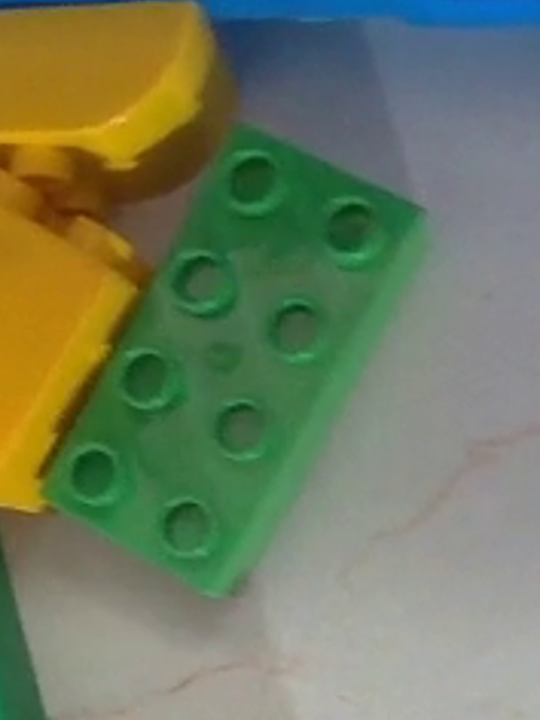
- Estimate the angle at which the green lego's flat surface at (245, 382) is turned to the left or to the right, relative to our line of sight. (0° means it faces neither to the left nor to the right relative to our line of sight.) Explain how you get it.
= Normal (right, down, forward): (-0.14, -0.18, -0.97)
Result: 9° left
